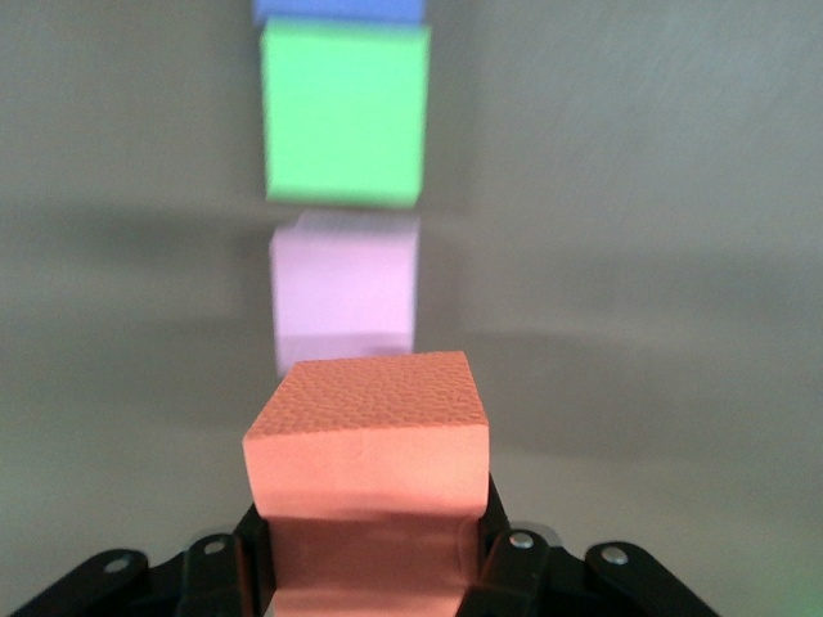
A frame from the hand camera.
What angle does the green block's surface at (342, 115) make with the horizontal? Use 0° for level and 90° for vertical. 2 degrees
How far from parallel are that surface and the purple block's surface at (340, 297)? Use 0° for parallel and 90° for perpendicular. 4 degrees
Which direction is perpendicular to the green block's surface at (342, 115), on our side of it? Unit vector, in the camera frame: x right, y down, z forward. [-0.06, 0.31, -0.95]
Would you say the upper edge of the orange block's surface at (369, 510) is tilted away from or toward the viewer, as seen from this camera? toward the viewer
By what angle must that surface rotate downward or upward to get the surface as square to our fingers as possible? turn it 5 degrees upward
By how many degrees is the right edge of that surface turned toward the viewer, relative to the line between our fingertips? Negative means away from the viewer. 1
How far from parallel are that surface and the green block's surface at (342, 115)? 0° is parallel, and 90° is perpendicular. 7 degrees
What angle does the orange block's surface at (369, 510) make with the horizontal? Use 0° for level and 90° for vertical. 8 degrees
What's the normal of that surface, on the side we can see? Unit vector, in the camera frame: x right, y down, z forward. [-0.01, 0.21, -0.98]
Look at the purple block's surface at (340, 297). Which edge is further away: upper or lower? the lower edge
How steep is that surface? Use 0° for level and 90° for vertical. 2 degrees
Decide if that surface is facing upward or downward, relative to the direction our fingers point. downward
